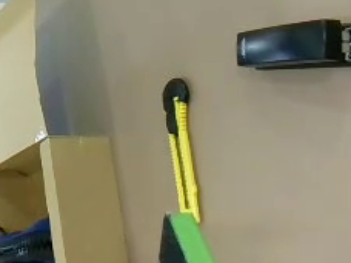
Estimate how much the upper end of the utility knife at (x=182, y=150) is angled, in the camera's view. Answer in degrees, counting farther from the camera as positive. 4
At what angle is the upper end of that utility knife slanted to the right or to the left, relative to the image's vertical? 7° left
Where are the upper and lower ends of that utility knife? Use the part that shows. (x=172, y=79) and (x=190, y=223)
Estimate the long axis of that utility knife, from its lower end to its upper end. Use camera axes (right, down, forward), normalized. (-0.14, -0.98, 0.11)
